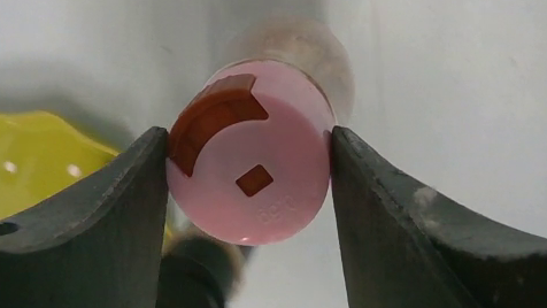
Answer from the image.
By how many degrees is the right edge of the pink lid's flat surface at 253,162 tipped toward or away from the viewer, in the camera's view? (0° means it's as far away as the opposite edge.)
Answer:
toward by 6°
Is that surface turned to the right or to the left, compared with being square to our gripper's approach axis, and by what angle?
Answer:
left by 7°
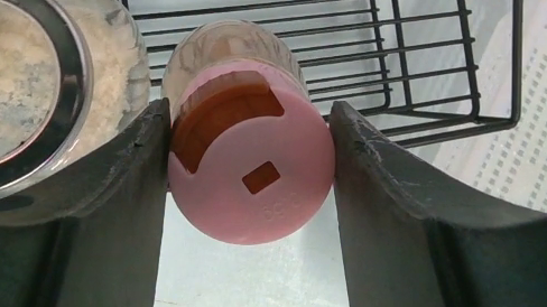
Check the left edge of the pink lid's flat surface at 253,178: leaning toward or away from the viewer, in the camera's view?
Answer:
toward
